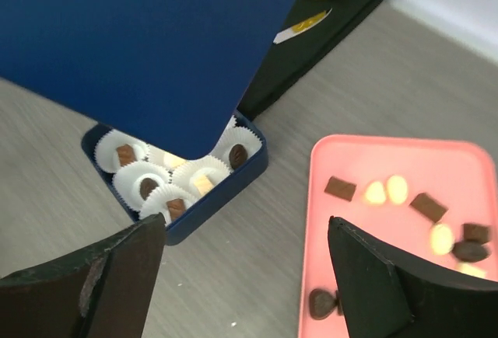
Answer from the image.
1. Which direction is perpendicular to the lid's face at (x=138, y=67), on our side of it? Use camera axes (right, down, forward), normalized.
[0.63, 0.44, -0.64]
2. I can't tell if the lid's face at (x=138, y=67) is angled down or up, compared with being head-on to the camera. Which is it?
down
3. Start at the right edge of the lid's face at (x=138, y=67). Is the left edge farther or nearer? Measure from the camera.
nearer
